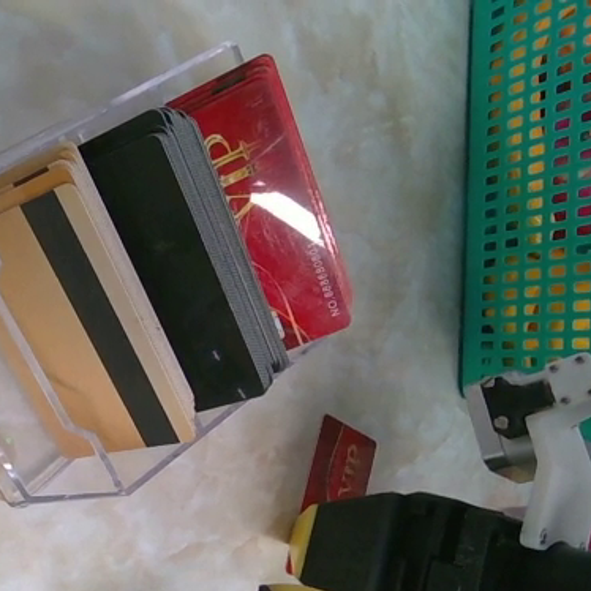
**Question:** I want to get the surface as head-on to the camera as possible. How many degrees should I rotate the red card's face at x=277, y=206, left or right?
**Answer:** Turn it left by 11°.

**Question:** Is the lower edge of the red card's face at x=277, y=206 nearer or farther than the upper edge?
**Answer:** Farther.

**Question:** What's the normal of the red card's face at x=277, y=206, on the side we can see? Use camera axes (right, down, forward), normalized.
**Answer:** x=0.22, y=0.28, z=-0.94

